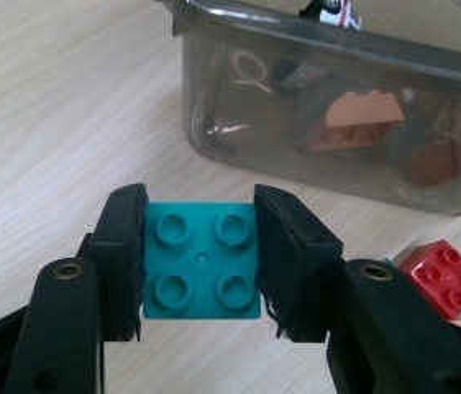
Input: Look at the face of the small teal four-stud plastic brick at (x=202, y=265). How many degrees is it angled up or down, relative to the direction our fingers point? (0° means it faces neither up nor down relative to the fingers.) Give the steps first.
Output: Normal (right, down, forward): (0.17, -0.20, -0.96)
Fingers: (-0.16, -0.30, 0.94)
Result: 29° up
